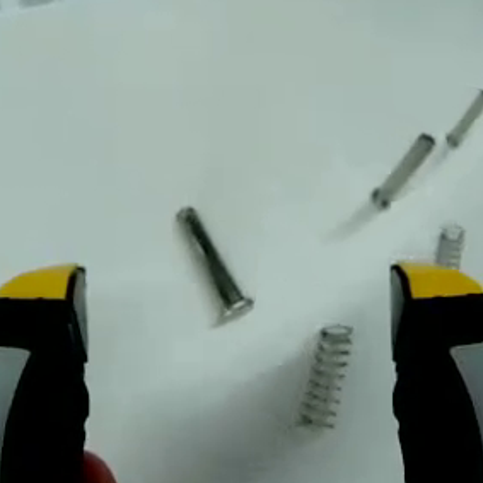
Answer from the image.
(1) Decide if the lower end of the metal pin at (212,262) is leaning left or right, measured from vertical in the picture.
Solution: Right.
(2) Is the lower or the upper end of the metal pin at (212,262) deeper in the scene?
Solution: The upper end.
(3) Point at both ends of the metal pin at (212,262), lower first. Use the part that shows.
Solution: (242,314) and (184,208)
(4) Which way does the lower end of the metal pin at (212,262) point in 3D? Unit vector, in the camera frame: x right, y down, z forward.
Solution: (0.47, 0.82, -0.31)
